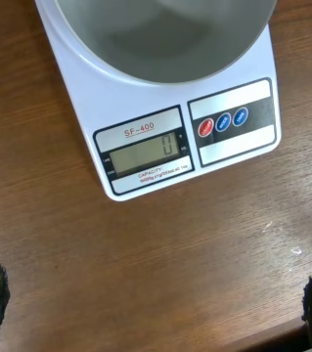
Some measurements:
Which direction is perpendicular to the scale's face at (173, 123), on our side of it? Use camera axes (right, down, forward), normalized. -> (0.19, 0.36, -0.91)
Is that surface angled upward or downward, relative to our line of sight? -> Downward
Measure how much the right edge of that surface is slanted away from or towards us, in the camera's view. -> 14 degrees away from us
